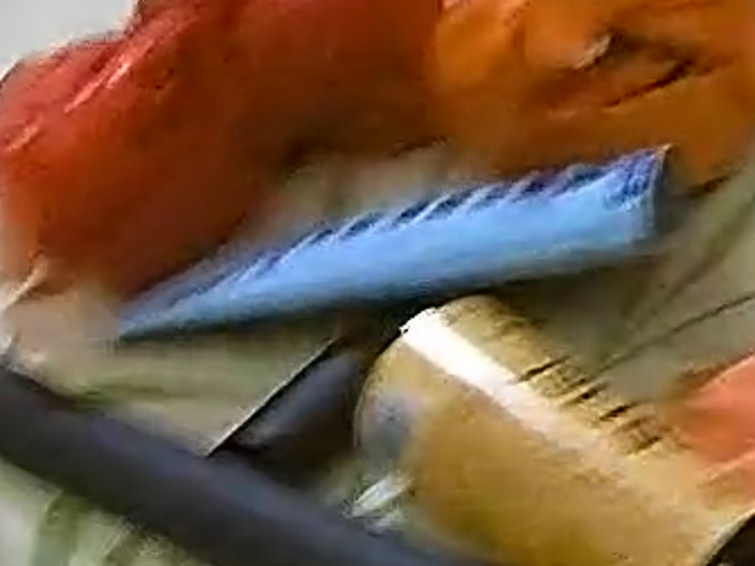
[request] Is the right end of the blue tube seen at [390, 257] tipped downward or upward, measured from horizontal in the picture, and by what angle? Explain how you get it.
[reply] Ends: right [672, 201]; left [112, 318]
Result: 12° up
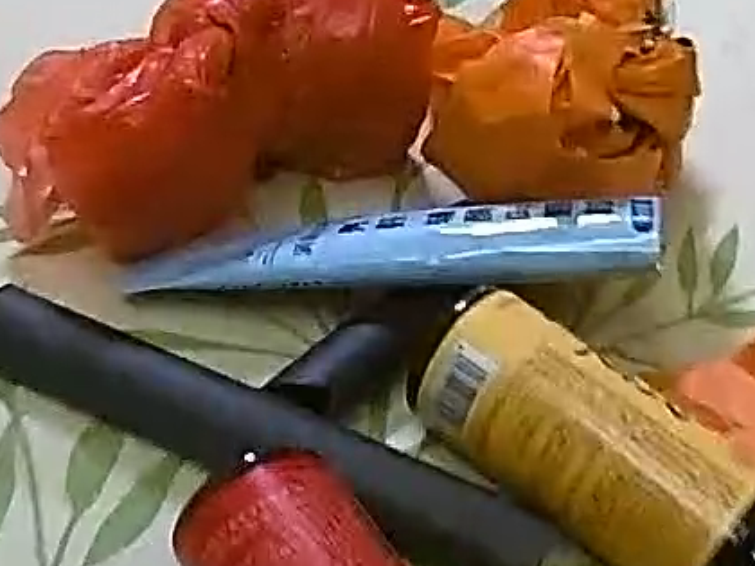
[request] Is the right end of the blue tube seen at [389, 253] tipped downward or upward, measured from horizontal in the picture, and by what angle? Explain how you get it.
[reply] Ends: right [664, 237]; left [113, 279]
Result: 4° up
